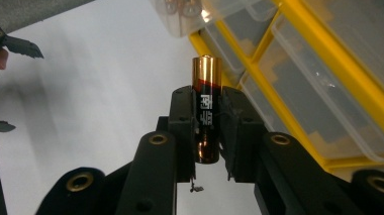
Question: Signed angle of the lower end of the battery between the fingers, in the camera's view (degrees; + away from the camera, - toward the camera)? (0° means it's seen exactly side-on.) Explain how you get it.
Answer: Ends: lower (209, 163); upper (206, 55)
Axis, upper to lower (right, down, forward): (0.03, 1.00, 0.09)
Result: 6

